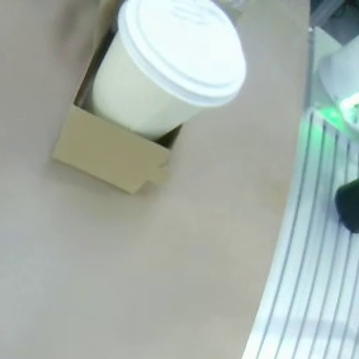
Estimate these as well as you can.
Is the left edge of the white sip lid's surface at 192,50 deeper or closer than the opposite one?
Closer
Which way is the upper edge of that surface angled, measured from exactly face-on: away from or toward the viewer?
Away from the viewer
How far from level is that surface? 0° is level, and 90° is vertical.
11 degrees
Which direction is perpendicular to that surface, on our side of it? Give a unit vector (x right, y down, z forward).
[0.47, -0.21, -0.86]
